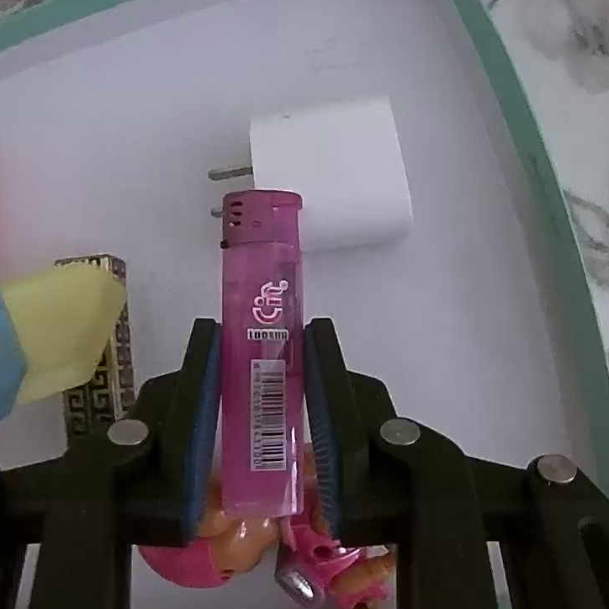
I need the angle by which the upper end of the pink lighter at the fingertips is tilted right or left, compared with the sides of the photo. 0 degrees
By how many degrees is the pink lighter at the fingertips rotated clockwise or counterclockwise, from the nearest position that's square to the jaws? 0 degrees
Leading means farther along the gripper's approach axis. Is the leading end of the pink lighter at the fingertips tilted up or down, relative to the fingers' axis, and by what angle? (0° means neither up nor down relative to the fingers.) up by 59 degrees
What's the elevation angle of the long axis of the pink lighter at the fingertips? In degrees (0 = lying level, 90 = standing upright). 0 degrees
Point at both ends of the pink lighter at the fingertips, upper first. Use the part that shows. (263, 190) and (262, 517)
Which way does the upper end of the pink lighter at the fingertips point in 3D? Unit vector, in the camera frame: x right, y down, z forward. x=-0.01, y=-1.00, z=0.07
